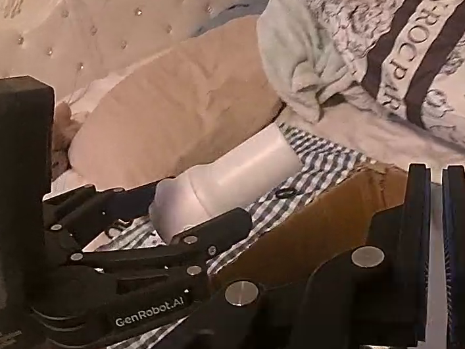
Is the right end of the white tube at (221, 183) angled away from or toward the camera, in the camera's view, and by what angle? 9° toward
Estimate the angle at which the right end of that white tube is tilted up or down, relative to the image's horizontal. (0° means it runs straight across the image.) 29° up
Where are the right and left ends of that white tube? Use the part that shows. (291, 145) and (152, 221)
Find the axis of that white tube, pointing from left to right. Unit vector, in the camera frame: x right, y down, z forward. (0.87, -0.48, -0.11)
